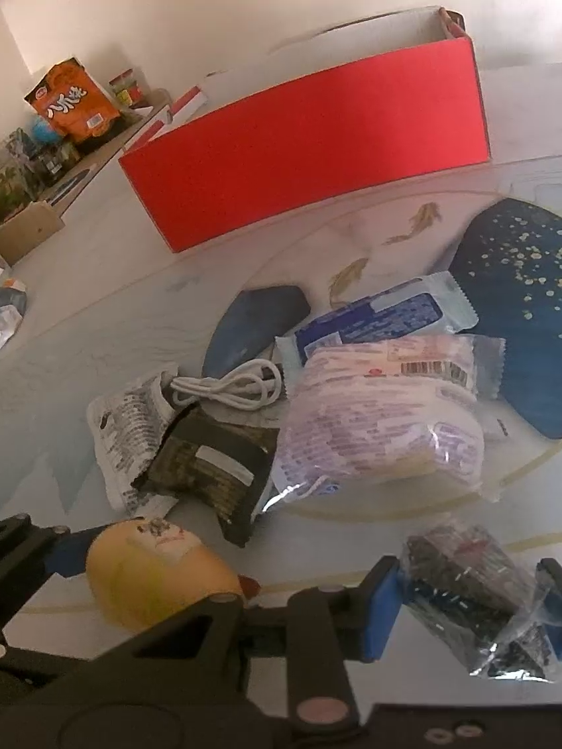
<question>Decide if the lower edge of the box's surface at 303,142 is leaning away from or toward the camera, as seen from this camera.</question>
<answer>Away</answer>
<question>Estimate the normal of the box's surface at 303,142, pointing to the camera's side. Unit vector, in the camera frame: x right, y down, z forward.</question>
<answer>[-0.07, 0.79, -0.61]</answer>
